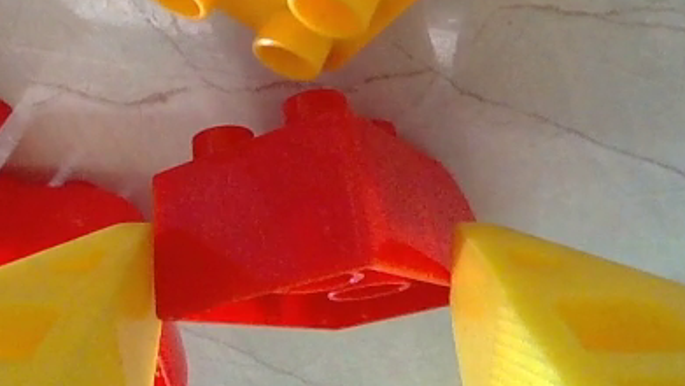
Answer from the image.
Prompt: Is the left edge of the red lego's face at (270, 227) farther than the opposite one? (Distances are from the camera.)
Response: yes

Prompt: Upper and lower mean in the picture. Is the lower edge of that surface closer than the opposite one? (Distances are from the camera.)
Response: yes

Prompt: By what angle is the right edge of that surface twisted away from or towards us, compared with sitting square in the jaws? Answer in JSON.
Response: {"direction": "towards", "degrees": 20}

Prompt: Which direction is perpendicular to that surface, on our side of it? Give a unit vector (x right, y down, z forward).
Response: [-0.30, -0.30, -0.90]

